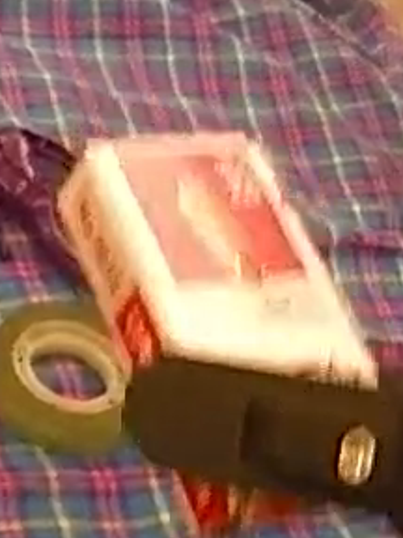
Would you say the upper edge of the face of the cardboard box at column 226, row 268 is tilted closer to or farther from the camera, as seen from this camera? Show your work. Normal (right, down, forward): [0.39, -0.58, -0.71]
Result: farther
